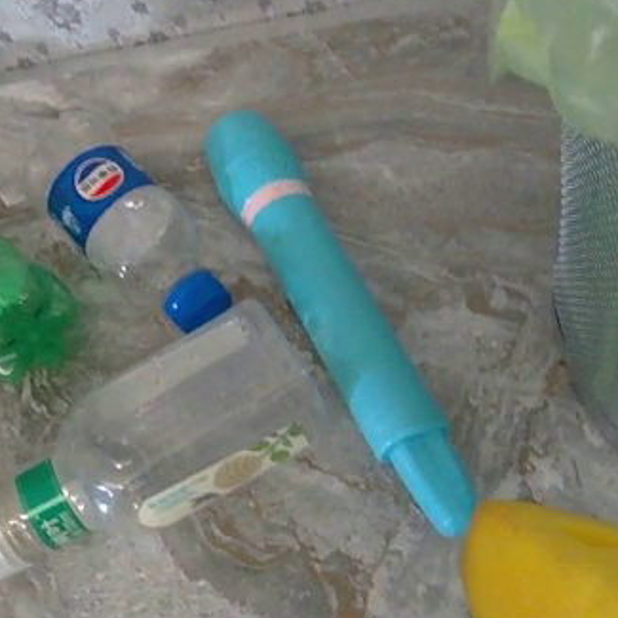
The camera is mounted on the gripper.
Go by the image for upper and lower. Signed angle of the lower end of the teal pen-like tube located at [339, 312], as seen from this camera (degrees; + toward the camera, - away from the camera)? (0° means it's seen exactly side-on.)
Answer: 29
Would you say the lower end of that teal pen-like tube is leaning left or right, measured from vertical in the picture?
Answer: right
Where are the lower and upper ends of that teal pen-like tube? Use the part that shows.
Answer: [467, 533] and [224, 117]
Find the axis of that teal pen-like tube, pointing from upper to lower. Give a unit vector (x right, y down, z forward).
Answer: x=0.42, y=0.78, z=-0.46
